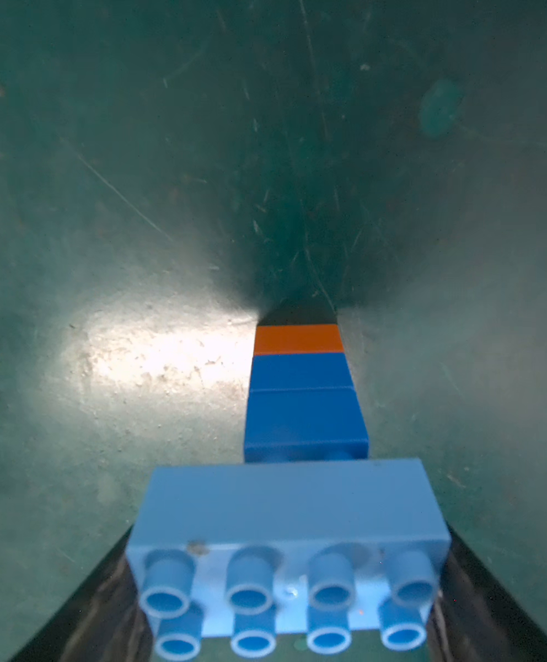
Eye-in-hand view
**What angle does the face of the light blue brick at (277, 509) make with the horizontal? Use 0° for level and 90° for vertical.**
83°

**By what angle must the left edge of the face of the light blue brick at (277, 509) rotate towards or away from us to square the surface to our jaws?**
0°

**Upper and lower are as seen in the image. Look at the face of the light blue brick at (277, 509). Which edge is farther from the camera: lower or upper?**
upper

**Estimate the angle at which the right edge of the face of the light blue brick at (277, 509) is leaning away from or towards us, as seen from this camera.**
away by 1°

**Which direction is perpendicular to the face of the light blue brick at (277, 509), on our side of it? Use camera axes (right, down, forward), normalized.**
(0.01, -0.85, -0.53)

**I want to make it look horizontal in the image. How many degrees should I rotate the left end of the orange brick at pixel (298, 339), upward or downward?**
turn it up by 2°

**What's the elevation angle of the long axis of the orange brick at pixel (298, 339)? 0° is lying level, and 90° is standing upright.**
1°

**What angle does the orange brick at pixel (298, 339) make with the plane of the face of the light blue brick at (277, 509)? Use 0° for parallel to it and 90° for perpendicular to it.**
2°

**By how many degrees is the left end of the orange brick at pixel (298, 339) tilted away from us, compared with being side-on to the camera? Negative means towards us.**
-5

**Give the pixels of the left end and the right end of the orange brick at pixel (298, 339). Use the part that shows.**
(253, 341) and (343, 338)

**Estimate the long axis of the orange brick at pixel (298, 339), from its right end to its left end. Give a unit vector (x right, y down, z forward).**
(-1.00, 0.03, -0.02)

